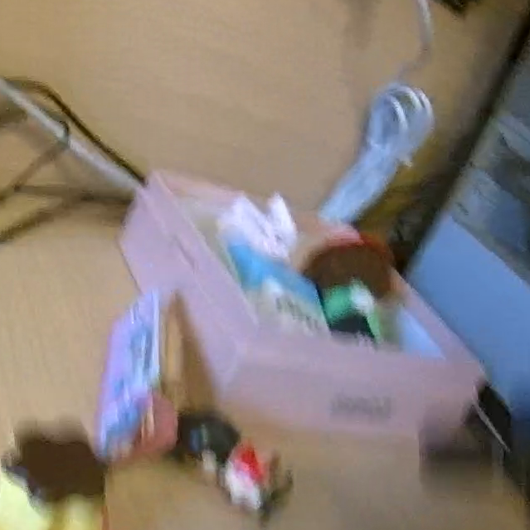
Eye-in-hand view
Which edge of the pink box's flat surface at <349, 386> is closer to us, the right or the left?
left
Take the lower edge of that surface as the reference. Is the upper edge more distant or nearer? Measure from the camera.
nearer
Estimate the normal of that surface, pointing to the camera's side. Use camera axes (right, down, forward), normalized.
x=0.37, y=0.46, z=-0.81
